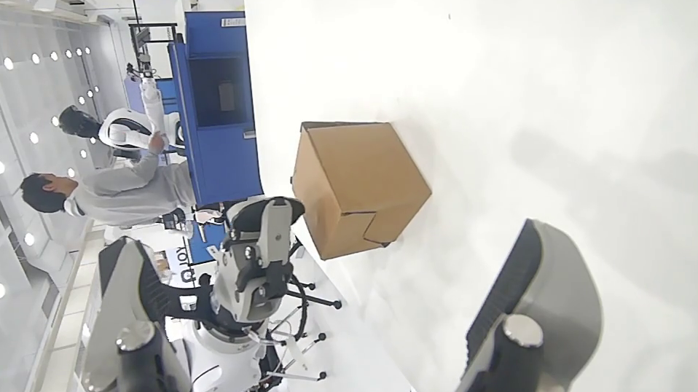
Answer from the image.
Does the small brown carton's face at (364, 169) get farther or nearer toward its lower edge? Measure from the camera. Nearer.
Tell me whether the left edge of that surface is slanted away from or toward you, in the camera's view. Toward me.
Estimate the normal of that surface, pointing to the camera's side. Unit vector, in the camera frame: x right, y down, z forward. x=0.30, y=-0.50, z=-0.81
